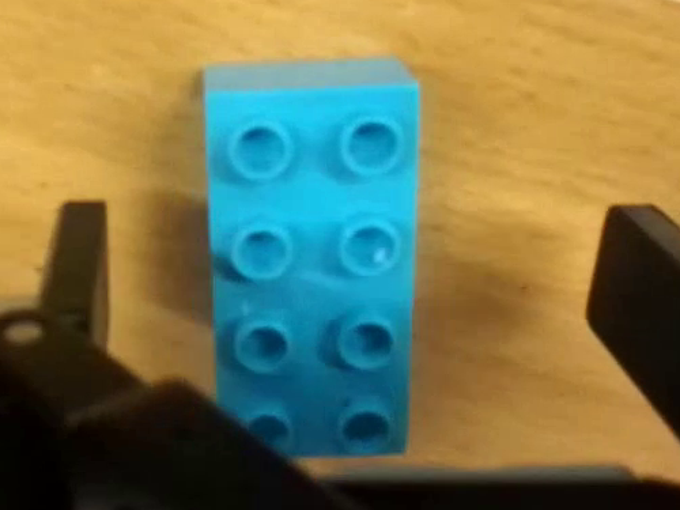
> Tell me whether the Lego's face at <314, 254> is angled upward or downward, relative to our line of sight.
down
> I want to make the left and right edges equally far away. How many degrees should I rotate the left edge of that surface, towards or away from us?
turn it 6° away from us
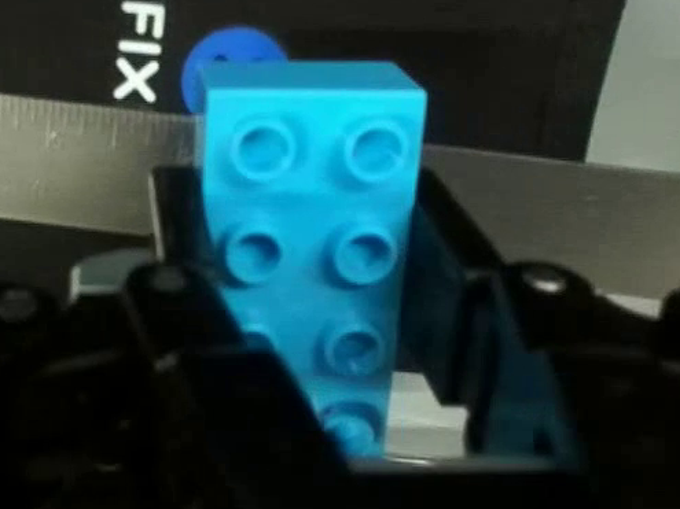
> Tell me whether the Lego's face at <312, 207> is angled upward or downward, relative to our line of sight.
down
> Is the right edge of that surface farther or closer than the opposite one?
farther
